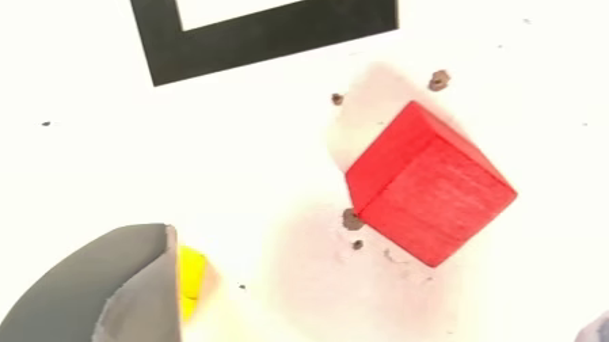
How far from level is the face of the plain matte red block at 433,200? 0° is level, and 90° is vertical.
2°
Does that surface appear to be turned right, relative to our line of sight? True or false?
True
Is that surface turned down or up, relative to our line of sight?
Down
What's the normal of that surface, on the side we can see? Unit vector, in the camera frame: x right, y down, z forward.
[0.09, 0.35, -0.93]
